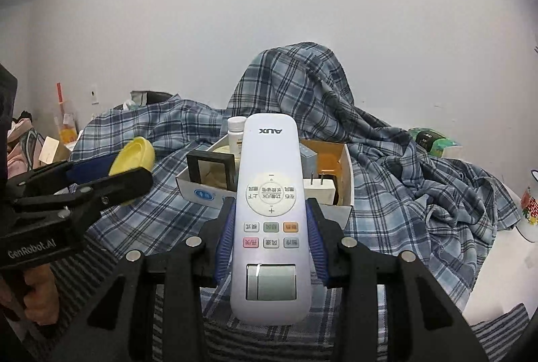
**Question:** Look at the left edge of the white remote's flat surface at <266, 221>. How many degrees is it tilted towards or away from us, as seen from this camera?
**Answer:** 1 deg towards.

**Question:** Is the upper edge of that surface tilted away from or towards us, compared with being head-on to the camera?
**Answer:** Away.

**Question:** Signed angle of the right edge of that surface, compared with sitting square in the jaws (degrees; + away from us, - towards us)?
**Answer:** 1

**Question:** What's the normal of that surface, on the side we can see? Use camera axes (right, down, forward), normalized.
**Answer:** x=0.03, y=-0.55, z=-0.84

